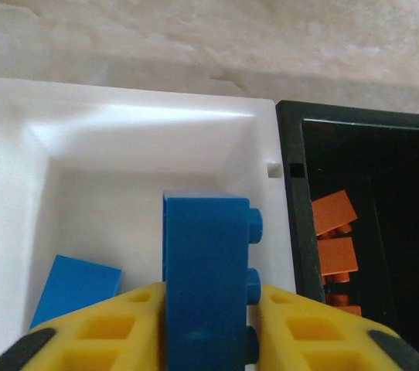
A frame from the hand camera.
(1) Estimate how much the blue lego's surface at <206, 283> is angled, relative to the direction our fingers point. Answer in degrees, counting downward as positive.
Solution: -19
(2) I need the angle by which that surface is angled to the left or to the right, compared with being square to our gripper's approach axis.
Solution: 9° right.
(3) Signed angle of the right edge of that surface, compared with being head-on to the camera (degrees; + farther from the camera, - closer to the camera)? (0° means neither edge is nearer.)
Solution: 9
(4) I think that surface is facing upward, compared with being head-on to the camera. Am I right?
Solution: No.
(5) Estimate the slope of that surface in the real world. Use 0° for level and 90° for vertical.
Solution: 24°.
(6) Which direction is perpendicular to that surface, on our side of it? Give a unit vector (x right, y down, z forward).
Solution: [0.15, 0.11, -0.98]
